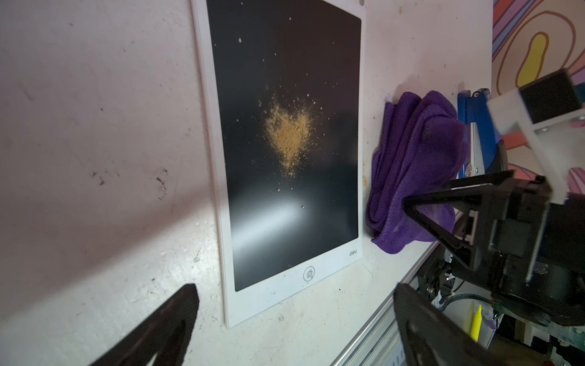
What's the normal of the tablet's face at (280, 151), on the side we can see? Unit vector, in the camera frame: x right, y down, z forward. (0.55, 0.12, -0.83)
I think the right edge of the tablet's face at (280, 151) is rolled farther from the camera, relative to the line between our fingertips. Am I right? Yep.
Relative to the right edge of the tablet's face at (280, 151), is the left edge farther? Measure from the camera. Nope.
